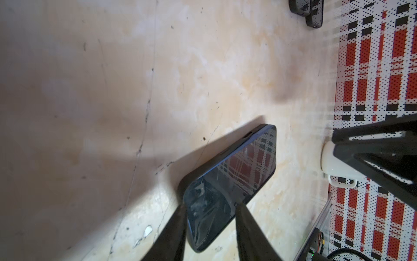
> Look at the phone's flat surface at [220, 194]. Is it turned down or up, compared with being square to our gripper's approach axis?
up
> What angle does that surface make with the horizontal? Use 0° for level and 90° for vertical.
3 degrees
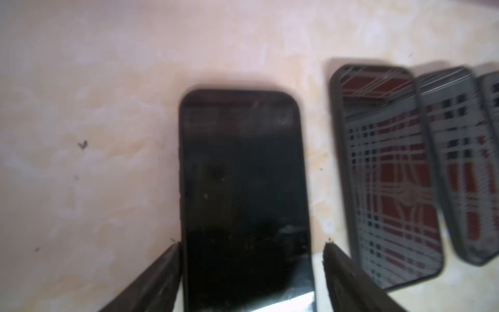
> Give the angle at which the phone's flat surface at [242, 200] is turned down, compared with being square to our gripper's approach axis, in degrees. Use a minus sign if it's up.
-34
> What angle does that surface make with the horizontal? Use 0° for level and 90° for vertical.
1 degree
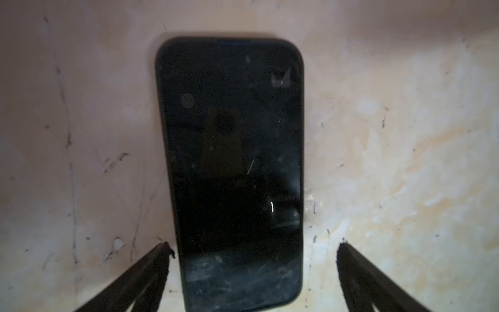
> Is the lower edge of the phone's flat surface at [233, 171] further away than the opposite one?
yes
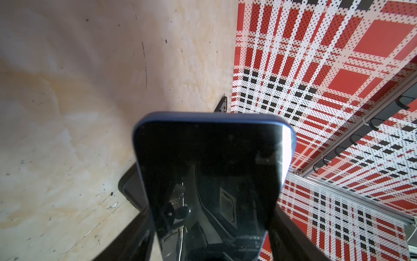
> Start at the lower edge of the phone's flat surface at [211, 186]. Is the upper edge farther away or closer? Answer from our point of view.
closer
